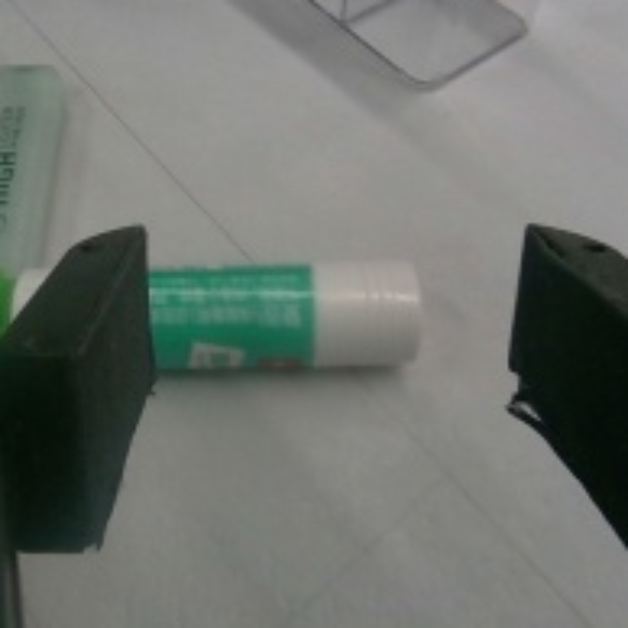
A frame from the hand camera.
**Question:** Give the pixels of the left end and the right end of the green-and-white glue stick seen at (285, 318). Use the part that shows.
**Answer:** (150, 322) and (420, 313)

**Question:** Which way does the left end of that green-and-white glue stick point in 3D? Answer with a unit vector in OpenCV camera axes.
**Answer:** (-0.99, 0.03, -0.12)

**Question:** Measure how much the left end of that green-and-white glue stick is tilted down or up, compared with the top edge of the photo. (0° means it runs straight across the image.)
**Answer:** 2 deg down

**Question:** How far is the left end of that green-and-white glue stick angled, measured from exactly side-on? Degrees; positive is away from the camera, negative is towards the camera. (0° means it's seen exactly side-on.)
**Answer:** -5

